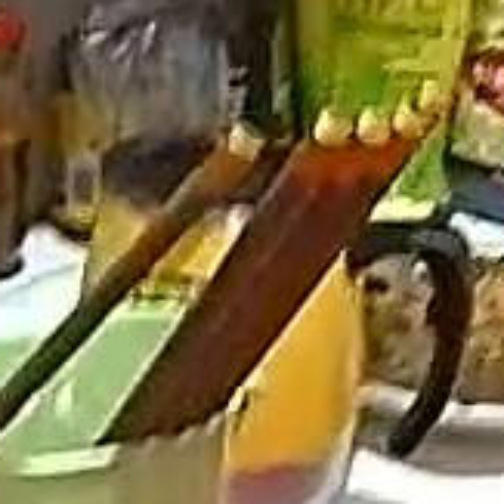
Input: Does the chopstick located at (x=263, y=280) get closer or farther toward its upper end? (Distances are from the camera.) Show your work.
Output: Ends: upper (x=390, y=101); lower (x=133, y=458)
Axis, lower to upper (right, down, forward): (0.43, -0.61, -0.67)
Result: Closer.
